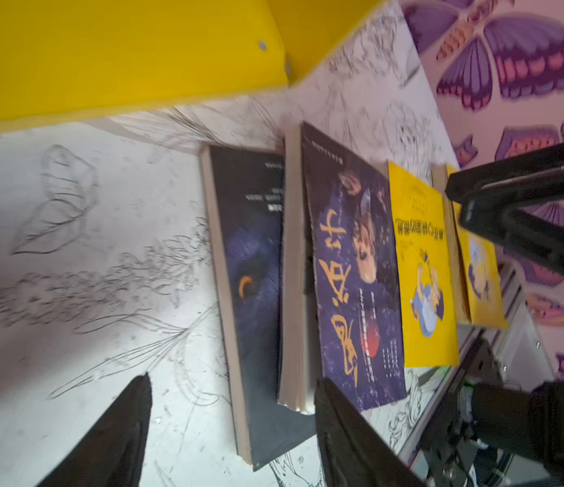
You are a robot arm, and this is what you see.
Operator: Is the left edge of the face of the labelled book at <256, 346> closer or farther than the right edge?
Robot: Closer.
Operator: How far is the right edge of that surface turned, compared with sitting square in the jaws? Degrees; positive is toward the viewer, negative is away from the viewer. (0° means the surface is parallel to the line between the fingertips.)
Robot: -32
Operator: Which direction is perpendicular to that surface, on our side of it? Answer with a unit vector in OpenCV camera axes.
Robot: x=0.68, y=-0.25, z=-0.69
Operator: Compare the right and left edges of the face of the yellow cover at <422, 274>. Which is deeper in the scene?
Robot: Right.
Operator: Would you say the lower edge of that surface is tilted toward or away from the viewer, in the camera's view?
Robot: Toward.
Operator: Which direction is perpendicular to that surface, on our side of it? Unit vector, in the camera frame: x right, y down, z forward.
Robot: x=0.67, y=-0.15, z=-0.72
